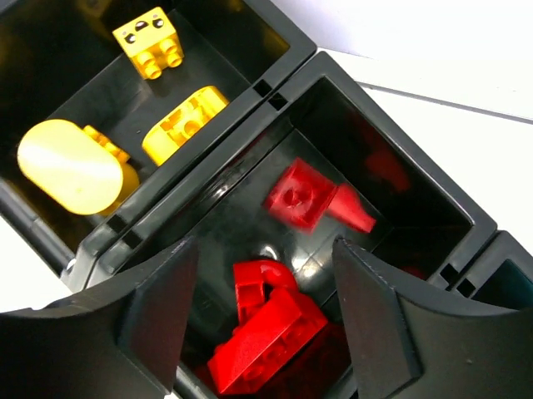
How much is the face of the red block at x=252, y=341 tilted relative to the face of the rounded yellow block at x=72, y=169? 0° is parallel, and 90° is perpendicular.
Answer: 40 degrees
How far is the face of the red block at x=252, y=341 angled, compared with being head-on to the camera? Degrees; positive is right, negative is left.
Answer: -31
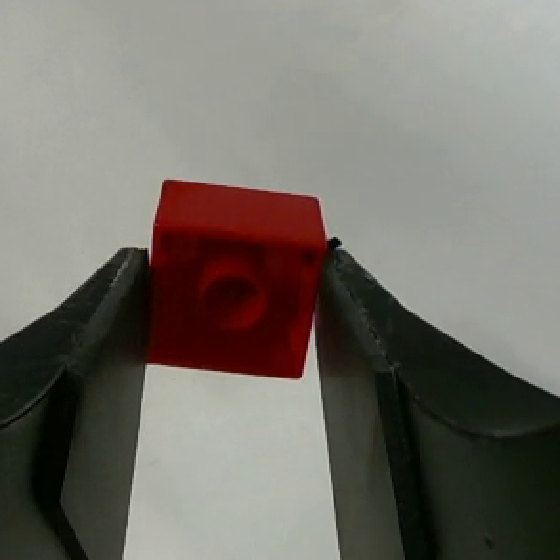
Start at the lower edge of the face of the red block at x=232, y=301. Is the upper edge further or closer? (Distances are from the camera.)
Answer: closer
